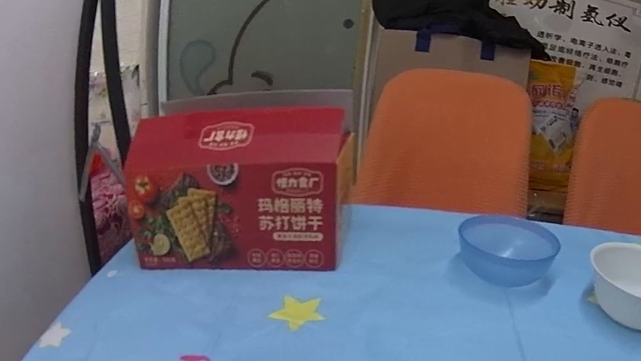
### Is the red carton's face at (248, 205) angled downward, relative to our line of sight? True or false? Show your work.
Normal (right, down, forward): x=-0.17, y=0.30, z=-0.94
Result: True.

